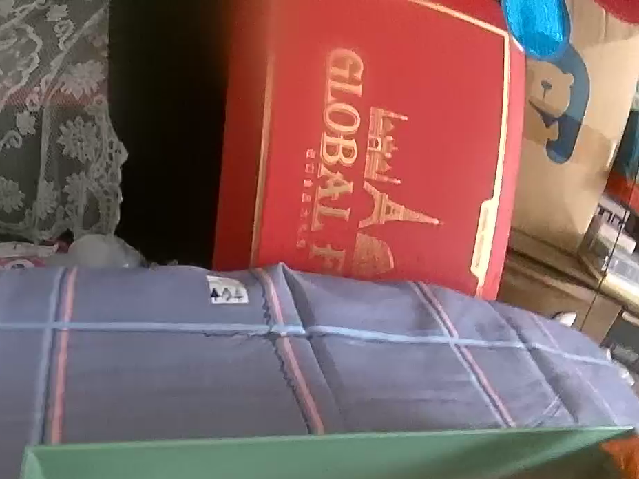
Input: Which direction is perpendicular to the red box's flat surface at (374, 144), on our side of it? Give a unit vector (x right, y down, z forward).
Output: (0.22, 0.15, -0.96)
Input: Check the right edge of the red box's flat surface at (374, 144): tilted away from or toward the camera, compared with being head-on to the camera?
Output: Away
